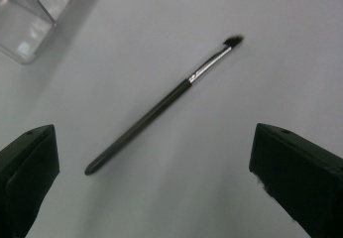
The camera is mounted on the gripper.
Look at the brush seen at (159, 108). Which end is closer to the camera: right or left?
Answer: the left end
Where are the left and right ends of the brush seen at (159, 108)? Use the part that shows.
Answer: (85, 174) and (241, 35)
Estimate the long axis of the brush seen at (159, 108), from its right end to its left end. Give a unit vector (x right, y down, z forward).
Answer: [-0.73, 0.67, -0.16]
